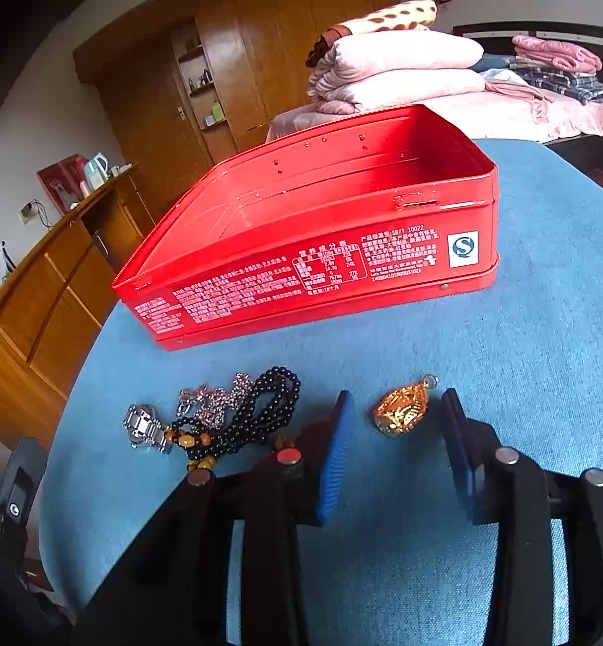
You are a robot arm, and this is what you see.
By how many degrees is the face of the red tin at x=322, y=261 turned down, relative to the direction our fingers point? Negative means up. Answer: 34
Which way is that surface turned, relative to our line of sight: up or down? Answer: Down.
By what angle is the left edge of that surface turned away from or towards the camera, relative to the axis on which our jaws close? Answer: 5° towards.
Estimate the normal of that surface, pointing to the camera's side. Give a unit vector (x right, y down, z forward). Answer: (-0.12, 0.74, -0.67)
